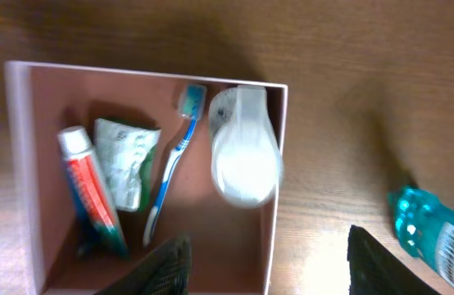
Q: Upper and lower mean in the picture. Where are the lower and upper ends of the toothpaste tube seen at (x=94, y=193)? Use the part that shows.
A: (x=121, y=256) and (x=67, y=128)
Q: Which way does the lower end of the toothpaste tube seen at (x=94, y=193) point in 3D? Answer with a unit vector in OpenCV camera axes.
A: [0.13, 0.90, 0.41]
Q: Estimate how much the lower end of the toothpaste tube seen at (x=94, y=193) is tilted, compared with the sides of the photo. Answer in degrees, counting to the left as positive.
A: -23
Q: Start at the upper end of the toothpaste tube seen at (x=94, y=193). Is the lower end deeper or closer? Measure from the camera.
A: deeper
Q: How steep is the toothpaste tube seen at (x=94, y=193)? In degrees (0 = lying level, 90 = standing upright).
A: 14 degrees
